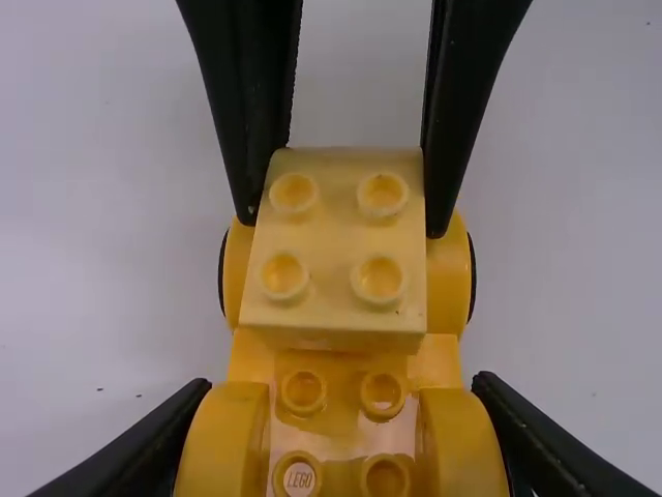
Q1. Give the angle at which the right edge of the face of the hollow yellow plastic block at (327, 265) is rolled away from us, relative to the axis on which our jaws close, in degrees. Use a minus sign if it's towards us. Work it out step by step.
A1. Normal (right, down, forward): x=-0.05, y=-0.35, z=-0.94
Line between the fingertips: x=1.00, y=-0.01, z=-0.03
Result: -2

